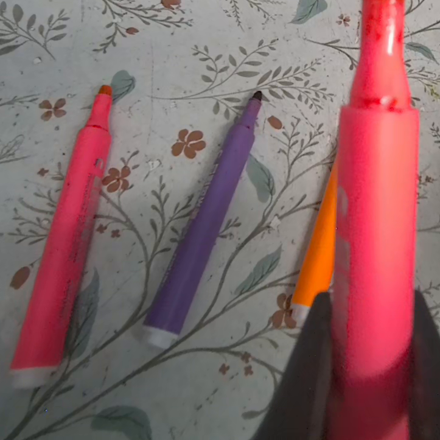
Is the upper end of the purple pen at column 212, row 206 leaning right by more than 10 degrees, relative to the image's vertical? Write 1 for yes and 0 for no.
1
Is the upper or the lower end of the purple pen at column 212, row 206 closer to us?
The lower end
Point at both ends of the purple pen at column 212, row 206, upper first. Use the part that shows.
column 259, row 91 and column 156, row 346
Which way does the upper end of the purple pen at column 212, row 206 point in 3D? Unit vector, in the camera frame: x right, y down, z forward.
(0.34, -0.92, 0.22)
